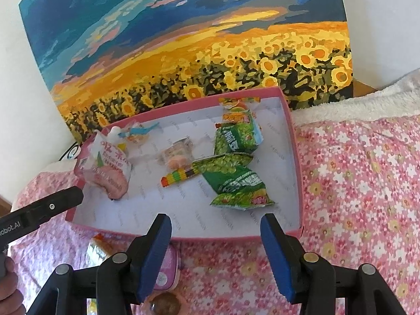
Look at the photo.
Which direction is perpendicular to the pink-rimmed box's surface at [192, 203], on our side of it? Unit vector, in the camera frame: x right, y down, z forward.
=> x=-0.33, y=-0.57, z=-0.75
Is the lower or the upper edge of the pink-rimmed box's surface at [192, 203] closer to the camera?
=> Lower.
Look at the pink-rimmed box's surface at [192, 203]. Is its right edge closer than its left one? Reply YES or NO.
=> YES
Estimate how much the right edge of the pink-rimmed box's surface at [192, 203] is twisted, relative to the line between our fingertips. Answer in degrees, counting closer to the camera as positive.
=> 18
